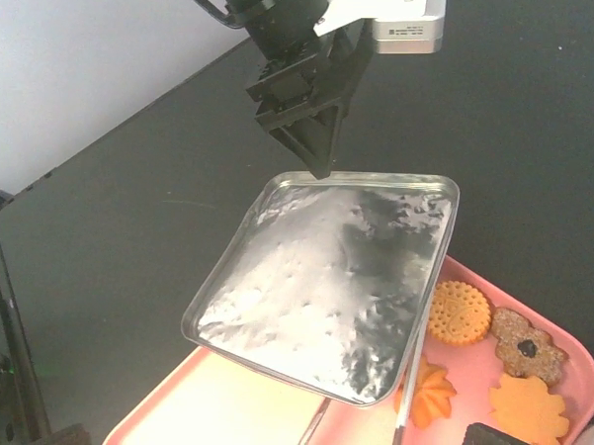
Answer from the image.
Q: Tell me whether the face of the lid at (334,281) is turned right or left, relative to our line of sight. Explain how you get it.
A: Normal (right, down, forward): (-0.30, -0.60, -0.74)
Result: Left.
